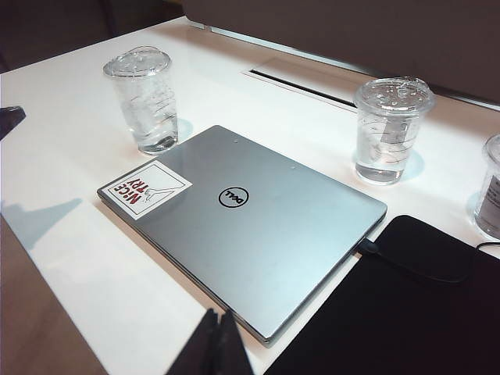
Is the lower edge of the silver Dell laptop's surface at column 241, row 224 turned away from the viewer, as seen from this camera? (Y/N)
N

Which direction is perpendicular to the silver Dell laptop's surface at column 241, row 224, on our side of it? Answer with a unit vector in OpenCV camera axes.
[-0.07, -0.75, -0.65]

